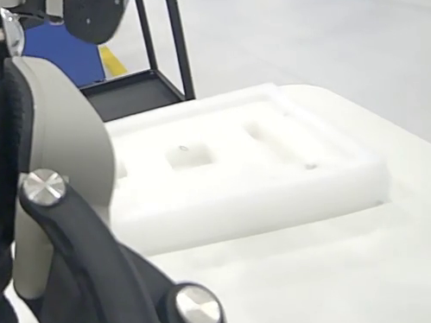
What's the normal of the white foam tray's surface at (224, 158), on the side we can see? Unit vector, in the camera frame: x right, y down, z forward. [-0.08, -0.84, -0.54]
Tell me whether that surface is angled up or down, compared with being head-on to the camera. up
